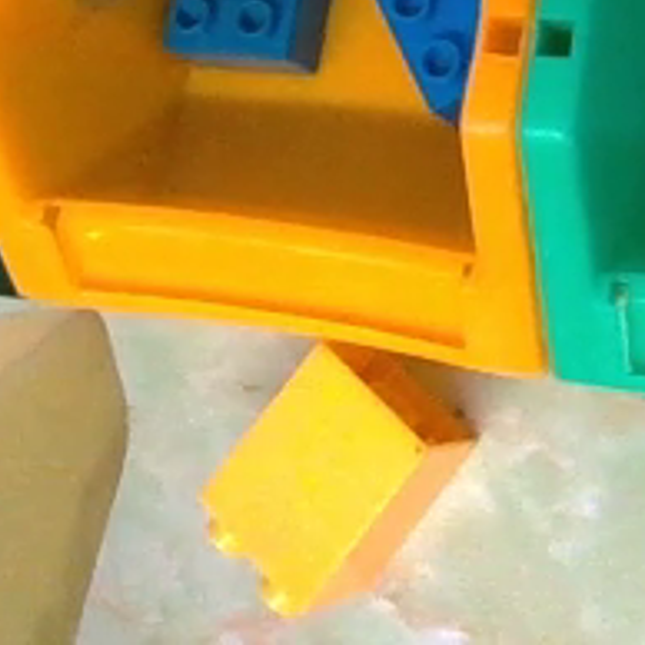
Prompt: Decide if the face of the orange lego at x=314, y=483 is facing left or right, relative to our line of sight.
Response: Left

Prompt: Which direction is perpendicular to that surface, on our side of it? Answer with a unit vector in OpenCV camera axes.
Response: x=-0.41, y=-0.05, z=-0.91

